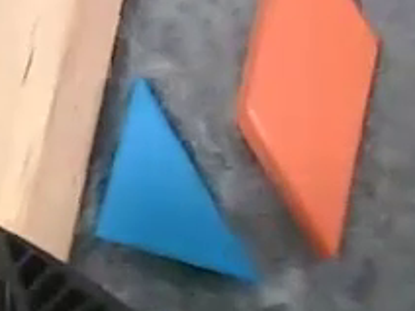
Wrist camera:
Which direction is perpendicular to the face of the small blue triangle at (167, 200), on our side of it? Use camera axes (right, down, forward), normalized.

(0.21, -0.11, -0.97)

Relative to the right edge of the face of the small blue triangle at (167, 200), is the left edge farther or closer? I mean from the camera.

closer

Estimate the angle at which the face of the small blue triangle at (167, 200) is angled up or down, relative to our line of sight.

4° up

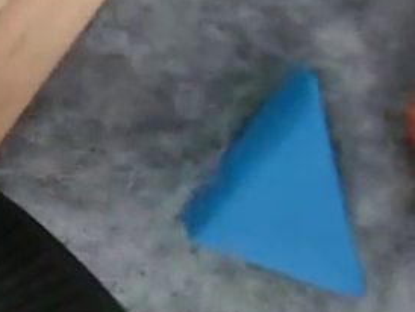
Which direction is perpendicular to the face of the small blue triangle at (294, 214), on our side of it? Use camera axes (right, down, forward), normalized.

(0.30, 0.56, -0.77)

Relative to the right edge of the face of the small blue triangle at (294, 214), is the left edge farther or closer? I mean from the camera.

closer

